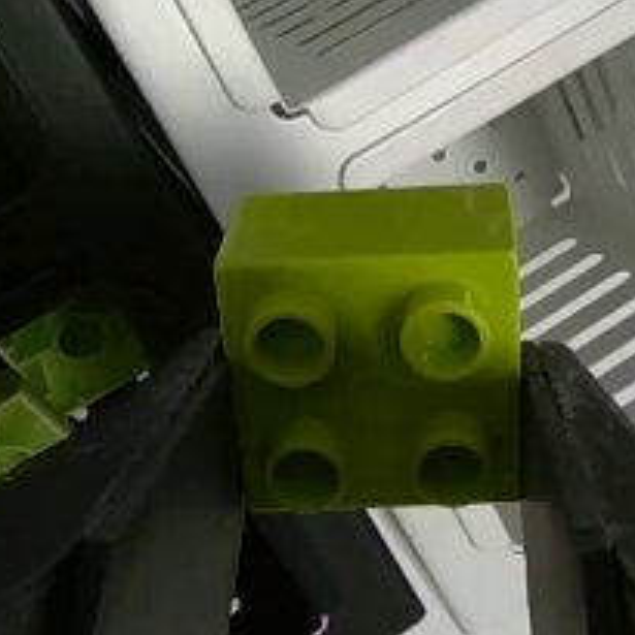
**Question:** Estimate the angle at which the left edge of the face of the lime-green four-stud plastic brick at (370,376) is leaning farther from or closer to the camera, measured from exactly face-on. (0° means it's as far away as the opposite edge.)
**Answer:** 3 deg farther from the camera

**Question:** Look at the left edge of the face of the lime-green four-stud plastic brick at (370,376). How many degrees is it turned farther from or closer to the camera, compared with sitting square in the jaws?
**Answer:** 0 deg

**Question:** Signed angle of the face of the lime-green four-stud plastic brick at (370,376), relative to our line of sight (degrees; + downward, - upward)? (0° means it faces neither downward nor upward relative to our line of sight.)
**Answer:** 29

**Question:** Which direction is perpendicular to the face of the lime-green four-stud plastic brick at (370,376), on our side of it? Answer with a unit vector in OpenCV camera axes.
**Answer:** (-0.09, 0.44, -0.90)

